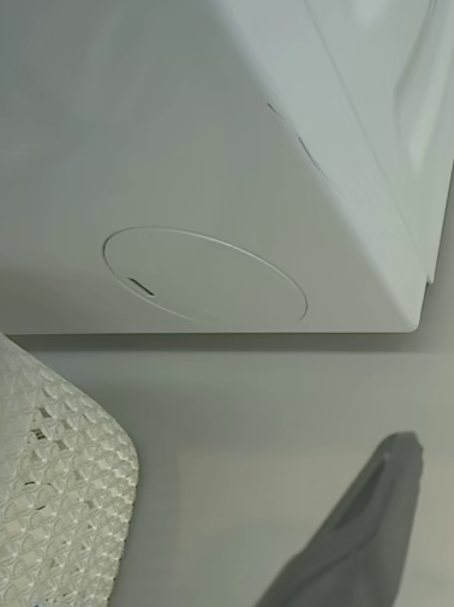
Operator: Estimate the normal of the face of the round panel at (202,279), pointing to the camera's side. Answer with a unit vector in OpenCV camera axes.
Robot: (-0.27, 0.86, -0.43)
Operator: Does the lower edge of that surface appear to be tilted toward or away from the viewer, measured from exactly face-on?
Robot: away
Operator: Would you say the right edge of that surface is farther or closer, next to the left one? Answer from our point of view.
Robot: closer
